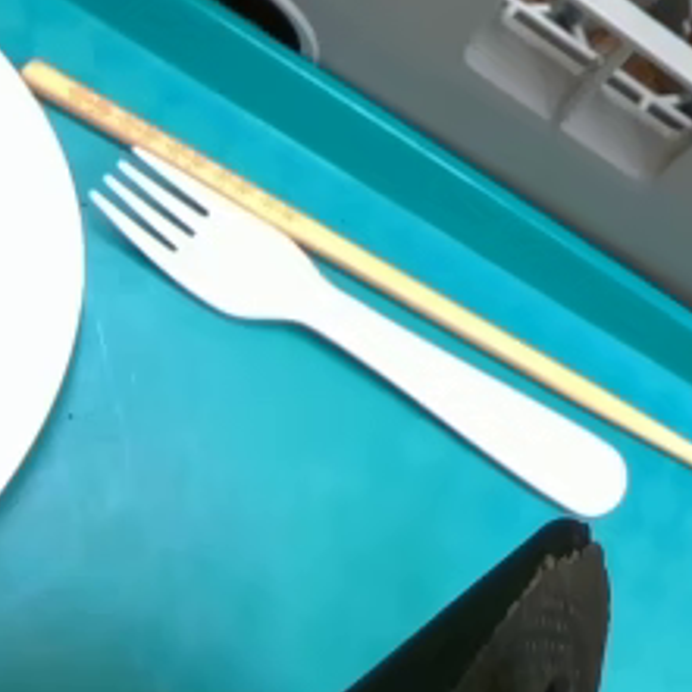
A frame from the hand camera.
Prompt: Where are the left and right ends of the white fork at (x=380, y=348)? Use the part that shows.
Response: (x=103, y=176) and (x=622, y=496)

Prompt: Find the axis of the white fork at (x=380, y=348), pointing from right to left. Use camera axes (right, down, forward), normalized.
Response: [-0.83, -0.56, -0.04]

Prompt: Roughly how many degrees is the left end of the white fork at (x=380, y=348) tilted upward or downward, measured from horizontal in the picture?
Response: 32 deg upward

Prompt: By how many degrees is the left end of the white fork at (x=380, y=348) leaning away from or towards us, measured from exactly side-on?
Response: 4 deg towards us

